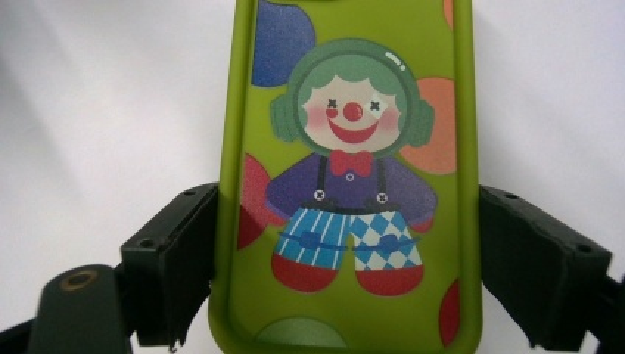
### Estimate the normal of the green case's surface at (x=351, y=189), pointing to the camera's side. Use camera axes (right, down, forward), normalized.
(-0.01, -0.13, -0.99)

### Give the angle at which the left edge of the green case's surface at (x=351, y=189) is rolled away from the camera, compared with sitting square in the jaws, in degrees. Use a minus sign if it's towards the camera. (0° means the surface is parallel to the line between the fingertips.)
1

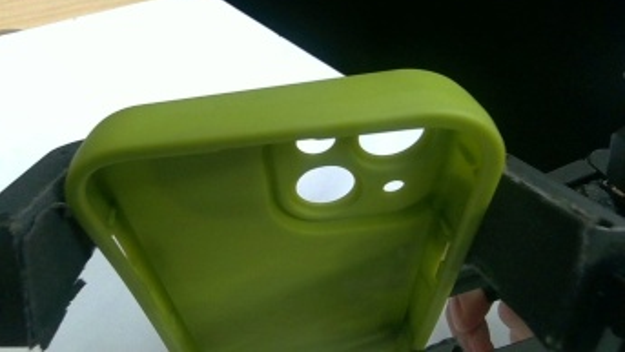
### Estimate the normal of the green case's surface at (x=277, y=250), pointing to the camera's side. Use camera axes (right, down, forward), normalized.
(0.19, 0.61, -0.77)

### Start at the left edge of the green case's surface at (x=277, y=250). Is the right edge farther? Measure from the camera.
yes

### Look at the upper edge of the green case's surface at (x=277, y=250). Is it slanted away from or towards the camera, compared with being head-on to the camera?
towards the camera

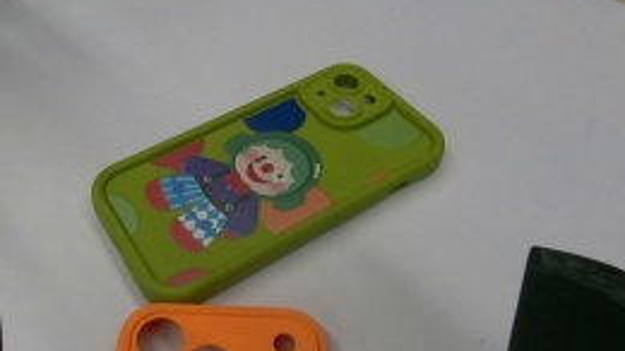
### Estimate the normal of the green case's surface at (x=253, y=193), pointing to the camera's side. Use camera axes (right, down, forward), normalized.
(0.11, -0.64, -0.76)

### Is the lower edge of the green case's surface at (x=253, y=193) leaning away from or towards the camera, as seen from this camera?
towards the camera

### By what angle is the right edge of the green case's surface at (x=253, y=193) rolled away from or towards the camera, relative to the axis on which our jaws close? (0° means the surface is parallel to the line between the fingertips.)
towards the camera by 4 deg

